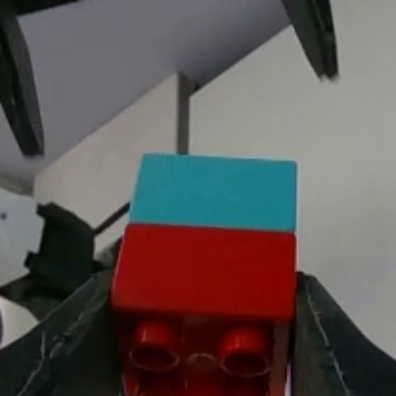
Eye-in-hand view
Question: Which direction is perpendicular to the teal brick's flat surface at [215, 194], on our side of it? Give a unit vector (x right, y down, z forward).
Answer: [-0.06, -0.63, -0.78]

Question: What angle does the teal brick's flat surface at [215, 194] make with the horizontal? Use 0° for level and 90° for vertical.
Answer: 42°.

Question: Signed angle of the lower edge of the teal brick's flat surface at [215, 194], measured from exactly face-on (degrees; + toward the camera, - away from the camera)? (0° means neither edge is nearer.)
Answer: 39

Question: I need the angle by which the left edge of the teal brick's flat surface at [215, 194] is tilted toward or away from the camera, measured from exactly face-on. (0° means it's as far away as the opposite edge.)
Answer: 3° away from the camera.

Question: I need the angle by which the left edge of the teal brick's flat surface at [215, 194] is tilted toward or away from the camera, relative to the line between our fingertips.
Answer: 1° away from the camera.

